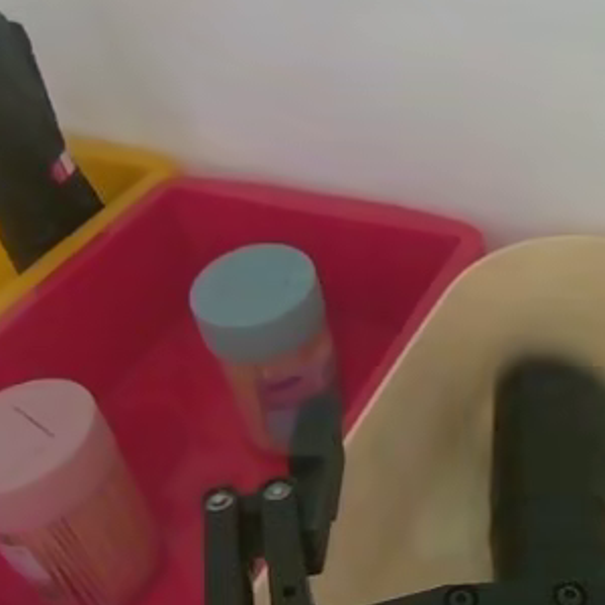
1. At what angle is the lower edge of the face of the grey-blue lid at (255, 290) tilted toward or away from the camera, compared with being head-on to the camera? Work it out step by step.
Normal (right, down, forward): [-0.23, -0.71, -0.67]
Result: Toward by 48°
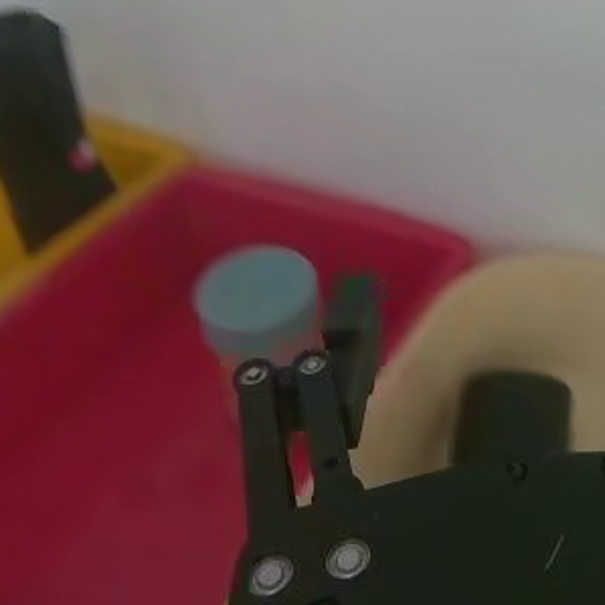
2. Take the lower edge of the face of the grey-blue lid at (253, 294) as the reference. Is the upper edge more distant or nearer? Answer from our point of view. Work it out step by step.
Normal (right, down, forward): [-0.16, -0.67, -0.72]
Result: More distant
